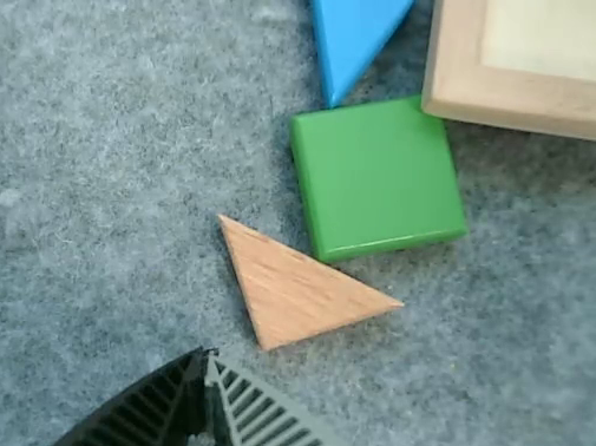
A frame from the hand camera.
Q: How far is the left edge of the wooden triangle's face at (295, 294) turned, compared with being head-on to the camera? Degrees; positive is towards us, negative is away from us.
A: 4
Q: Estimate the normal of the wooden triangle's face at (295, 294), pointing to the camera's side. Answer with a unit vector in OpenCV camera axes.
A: (0.07, -0.18, -0.98)
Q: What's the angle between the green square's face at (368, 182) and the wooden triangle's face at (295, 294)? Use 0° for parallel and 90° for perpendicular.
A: 3°
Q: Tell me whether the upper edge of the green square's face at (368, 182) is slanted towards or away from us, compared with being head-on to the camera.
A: away
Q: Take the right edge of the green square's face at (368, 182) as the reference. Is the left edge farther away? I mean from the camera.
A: no
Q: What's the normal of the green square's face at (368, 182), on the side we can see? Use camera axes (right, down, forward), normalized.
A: (0.11, -0.20, -0.97)
